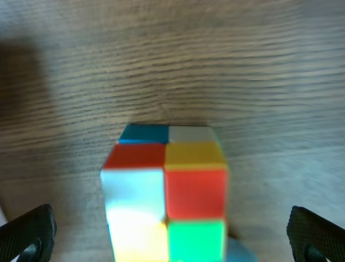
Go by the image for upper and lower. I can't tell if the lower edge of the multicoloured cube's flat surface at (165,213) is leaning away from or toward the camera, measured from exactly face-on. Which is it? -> Away from the camera
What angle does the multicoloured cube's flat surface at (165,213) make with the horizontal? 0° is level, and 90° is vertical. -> 1°
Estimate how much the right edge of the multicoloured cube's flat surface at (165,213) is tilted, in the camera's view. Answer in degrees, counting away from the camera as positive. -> -1
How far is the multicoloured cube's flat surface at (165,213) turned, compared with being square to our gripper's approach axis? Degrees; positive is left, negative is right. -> -1
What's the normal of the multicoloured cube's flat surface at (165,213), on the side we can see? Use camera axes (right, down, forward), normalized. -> (0.01, 0.32, -0.95)
